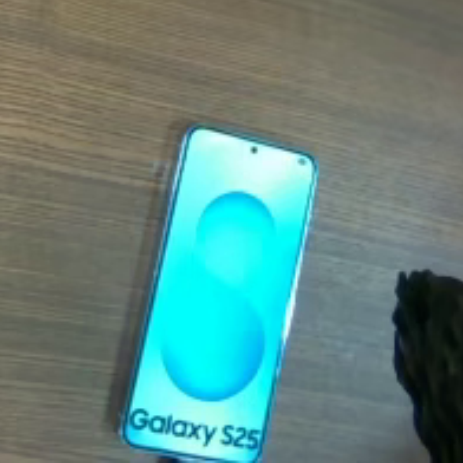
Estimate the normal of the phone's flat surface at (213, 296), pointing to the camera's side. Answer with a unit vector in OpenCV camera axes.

[0.43, 0.12, -0.89]

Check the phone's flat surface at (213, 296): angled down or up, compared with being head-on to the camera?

down

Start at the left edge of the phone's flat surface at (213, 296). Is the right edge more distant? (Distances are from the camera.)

yes

